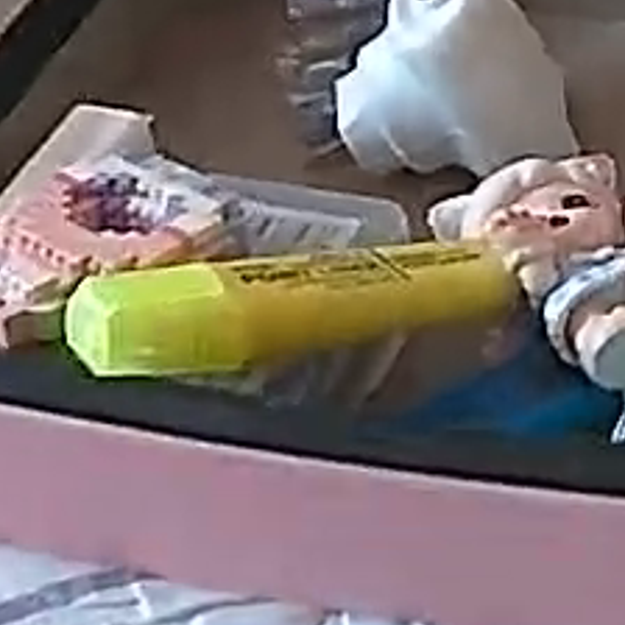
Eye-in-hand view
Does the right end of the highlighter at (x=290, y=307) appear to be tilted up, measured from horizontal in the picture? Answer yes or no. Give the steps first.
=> Ends: right (x=517, y=269); left (x=63, y=339)
Result: Yes
